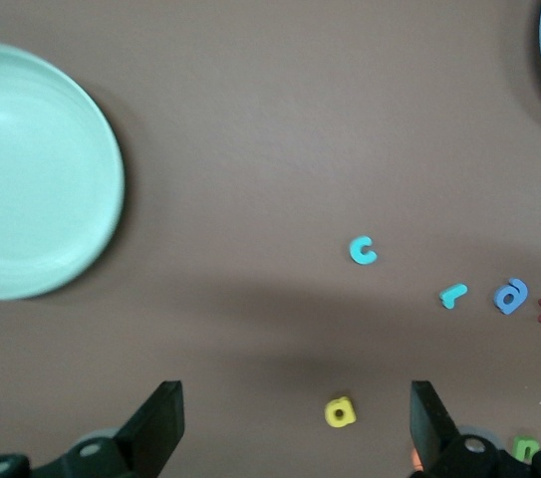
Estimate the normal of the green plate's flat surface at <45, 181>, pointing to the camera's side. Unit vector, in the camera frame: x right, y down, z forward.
(-0.08, 0.05, -1.00)
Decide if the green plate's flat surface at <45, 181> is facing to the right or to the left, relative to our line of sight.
Left
